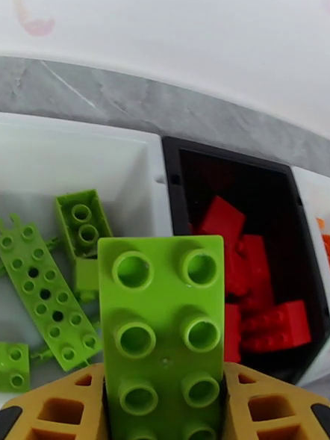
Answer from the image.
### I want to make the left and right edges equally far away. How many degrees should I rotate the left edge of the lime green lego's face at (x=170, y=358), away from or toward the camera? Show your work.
Normal (right, down, forward): (0.11, -0.10, -0.99)
Result: Turn it 8° away from the camera.

